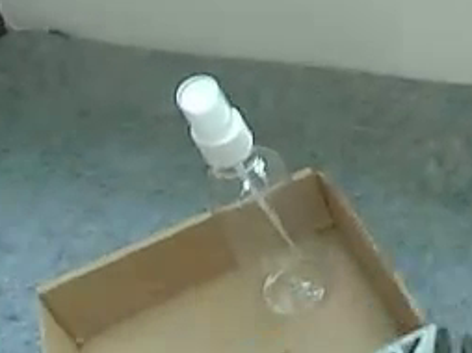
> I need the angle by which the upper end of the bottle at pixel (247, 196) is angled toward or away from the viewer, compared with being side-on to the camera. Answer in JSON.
{"direction": "toward", "degrees": 42}
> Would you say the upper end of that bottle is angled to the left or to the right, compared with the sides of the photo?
Left
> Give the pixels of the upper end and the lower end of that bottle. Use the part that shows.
(198, 74) and (294, 313)
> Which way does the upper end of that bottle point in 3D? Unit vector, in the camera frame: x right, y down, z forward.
(-0.28, -0.73, -0.63)
